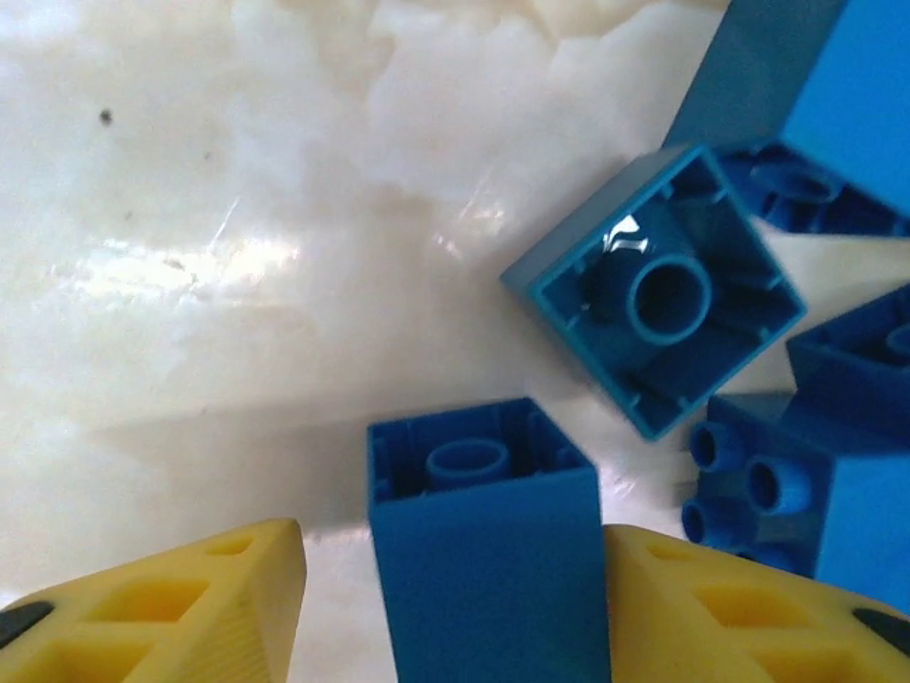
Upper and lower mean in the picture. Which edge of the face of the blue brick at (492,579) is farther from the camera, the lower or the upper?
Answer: lower
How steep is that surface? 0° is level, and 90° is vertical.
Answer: 4°
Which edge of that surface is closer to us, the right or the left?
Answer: left
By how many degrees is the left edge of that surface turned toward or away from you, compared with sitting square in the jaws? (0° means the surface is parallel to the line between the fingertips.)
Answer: toward by 6°
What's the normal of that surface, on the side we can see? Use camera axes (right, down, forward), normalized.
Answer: (0.11, 0.16, -0.98)
